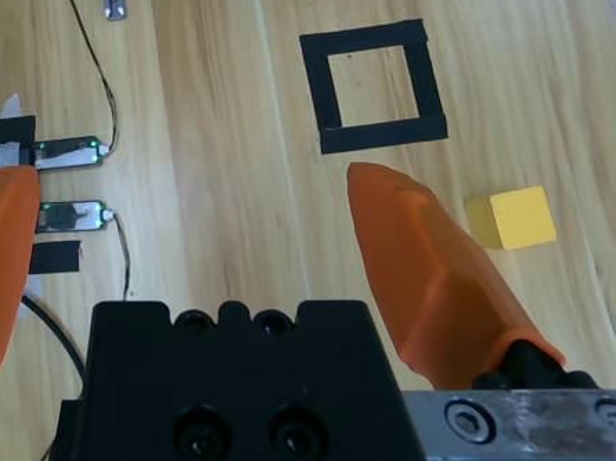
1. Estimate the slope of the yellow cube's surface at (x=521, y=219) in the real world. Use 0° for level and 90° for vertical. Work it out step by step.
Normal (right, down, forward): (0.21, -0.03, -0.98)
Up: (0.19, -0.03, -0.98)
Result: 1°
